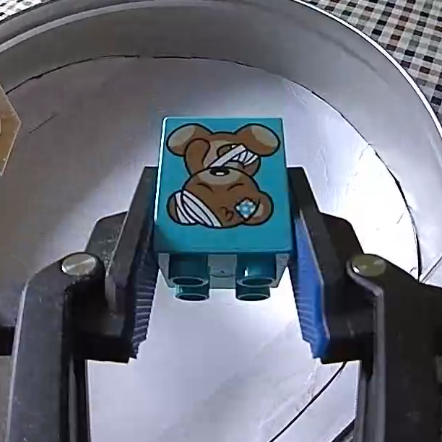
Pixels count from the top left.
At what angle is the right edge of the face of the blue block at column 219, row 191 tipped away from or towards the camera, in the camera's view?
Towards the camera by 2 deg
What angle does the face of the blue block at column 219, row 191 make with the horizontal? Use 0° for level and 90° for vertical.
8 deg
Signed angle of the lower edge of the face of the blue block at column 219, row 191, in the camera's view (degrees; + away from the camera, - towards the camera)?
-26
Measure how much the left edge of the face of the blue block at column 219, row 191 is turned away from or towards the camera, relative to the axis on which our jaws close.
Away from the camera by 2 deg
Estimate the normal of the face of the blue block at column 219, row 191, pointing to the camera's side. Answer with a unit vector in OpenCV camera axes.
x=-0.03, y=-0.38, z=-0.93
